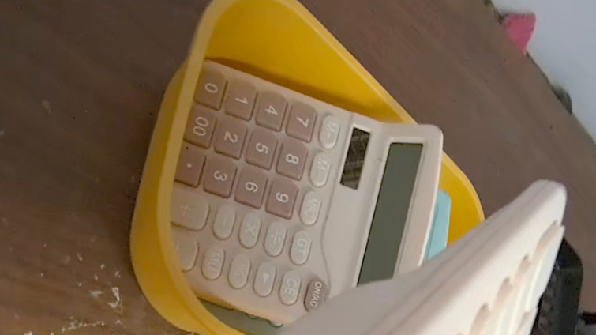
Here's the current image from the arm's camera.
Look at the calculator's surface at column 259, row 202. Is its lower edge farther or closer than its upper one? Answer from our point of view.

Closer

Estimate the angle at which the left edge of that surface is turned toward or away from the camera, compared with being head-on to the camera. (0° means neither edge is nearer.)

7 degrees toward

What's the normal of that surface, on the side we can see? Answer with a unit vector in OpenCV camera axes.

x=0.17, y=-0.46, z=-0.87

